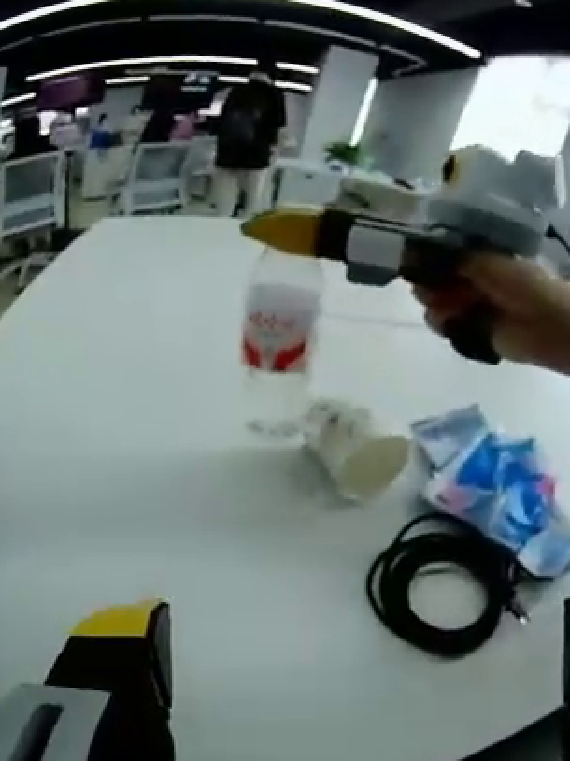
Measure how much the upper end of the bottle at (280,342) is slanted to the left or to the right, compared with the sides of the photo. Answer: right by 4 degrees
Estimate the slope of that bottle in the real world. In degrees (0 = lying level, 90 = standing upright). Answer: 83 degrees
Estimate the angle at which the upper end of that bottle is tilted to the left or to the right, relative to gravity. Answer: left by 5 degrees
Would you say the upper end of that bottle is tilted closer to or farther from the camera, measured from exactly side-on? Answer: closer
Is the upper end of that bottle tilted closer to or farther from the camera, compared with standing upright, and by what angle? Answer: farther by 5 degrees
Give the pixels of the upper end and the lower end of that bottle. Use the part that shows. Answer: (288,251) and (274,433)
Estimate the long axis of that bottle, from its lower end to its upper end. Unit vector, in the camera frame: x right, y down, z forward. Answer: [0.06, -0.87, -0.50]
